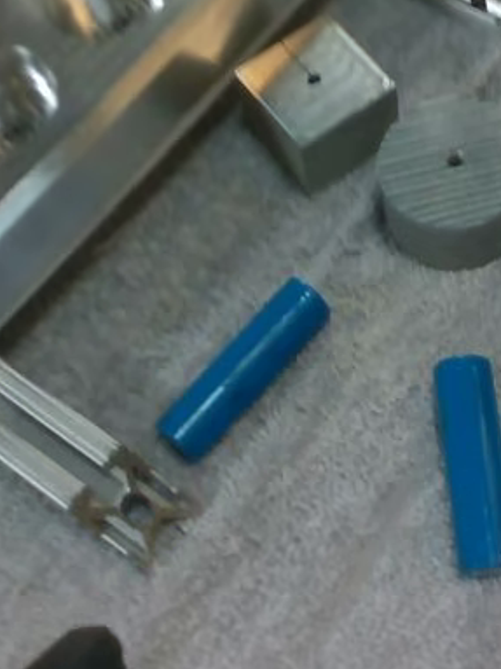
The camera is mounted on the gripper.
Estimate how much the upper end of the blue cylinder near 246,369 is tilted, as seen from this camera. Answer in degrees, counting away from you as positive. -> 10
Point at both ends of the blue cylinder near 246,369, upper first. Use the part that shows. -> 317,292 and 172,448
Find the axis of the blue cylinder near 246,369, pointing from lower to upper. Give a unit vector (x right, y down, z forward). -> [0.67, -0.72, 0.20]
